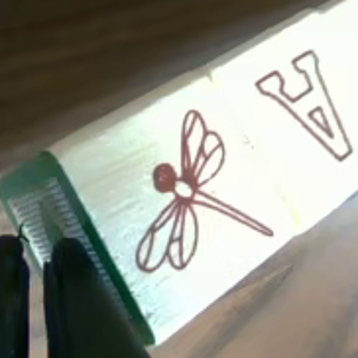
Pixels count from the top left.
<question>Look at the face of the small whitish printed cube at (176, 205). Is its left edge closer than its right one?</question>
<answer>yes</answer>
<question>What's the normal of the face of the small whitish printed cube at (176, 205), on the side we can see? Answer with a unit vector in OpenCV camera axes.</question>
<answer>(0.55, -0.08, -0.83)</answer>
